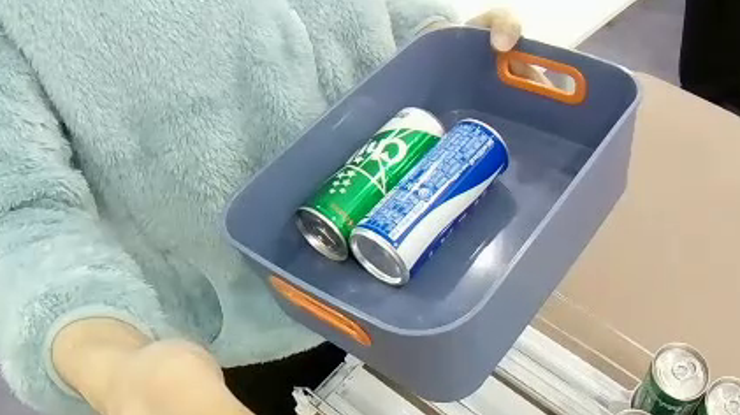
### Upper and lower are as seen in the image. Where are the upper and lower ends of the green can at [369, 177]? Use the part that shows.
[431, 113] and [307, 242]

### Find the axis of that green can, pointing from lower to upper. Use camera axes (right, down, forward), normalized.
x=0.62, y=-0.67, z=0.41

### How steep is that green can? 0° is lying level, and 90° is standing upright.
5 deg.

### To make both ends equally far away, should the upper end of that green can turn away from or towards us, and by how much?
Turn it 27 deg towards us.

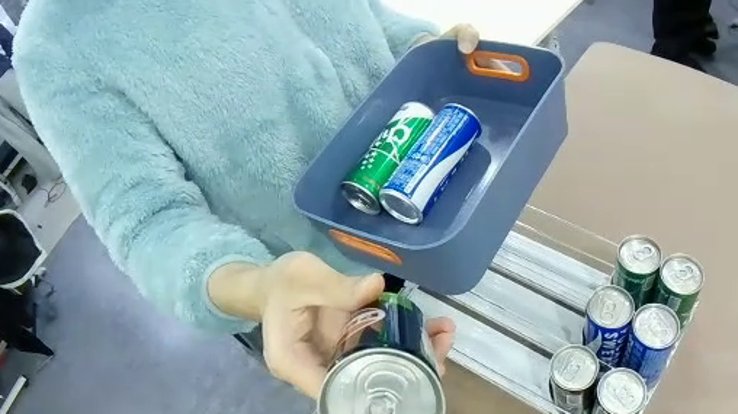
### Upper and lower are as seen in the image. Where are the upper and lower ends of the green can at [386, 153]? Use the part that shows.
[423, 103] and [350, 204]

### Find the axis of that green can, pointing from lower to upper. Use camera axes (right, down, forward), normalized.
x=0.53, y=-0.78, z=0.34

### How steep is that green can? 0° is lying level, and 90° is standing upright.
3 deg.

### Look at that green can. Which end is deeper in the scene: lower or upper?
The upper end.

